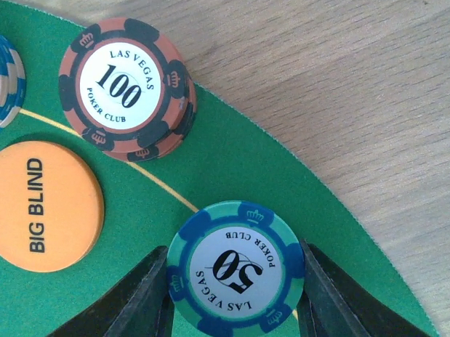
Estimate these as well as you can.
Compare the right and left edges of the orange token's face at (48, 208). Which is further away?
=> the left edge
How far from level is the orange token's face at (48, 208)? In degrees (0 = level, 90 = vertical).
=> 1 degree
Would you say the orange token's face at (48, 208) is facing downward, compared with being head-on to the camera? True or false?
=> true
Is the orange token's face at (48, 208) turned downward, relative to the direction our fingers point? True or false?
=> false
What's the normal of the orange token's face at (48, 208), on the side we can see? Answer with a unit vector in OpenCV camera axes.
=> (-0.14, 0.11, -0.98)
